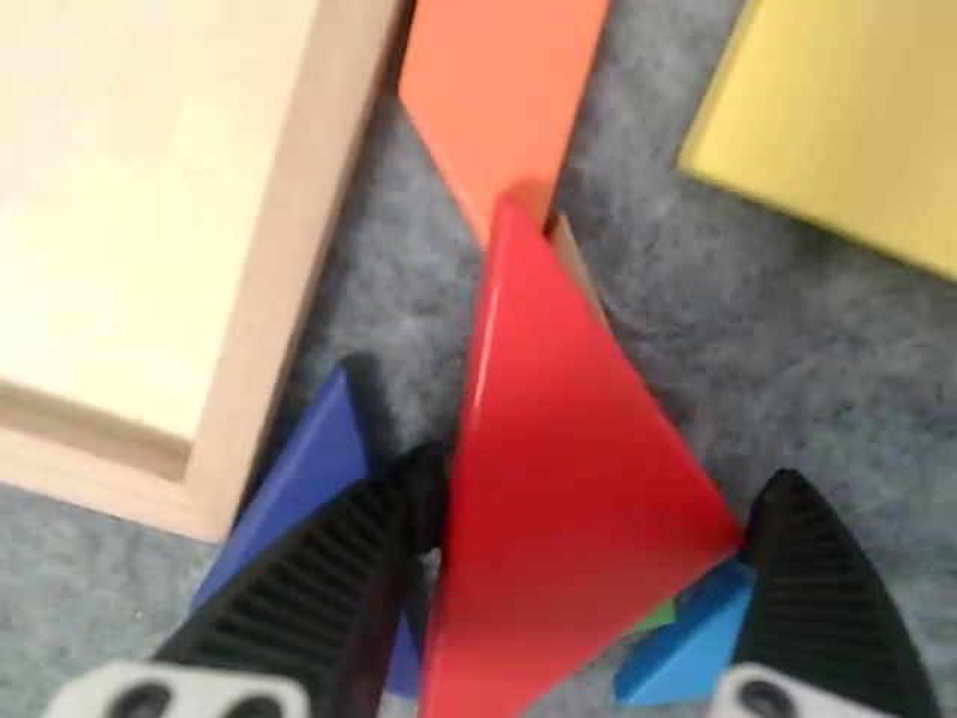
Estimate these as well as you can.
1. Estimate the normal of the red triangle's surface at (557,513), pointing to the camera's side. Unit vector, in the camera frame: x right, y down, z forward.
x=0.15, y=0.31, z=-0.94
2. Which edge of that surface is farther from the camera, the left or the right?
the right edge
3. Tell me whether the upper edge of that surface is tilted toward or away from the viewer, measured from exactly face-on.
toward the viewer
